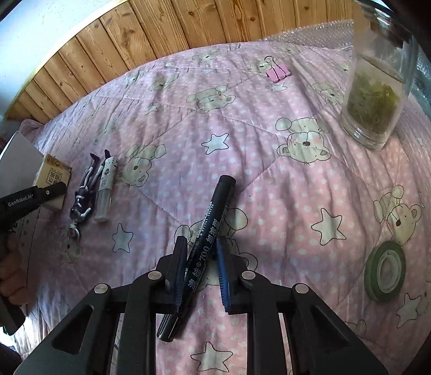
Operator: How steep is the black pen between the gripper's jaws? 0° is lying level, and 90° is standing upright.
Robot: 3°
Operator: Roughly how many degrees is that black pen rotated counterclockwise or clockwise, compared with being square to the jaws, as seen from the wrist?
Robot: clockwise by 23°
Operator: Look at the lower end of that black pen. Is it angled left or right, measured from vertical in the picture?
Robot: left
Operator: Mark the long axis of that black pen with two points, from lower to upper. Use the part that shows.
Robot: [167, 342] and [227, 175]
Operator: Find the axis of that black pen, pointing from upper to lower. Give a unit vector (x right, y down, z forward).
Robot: x=-0.30, y=0.88, z=-0.36
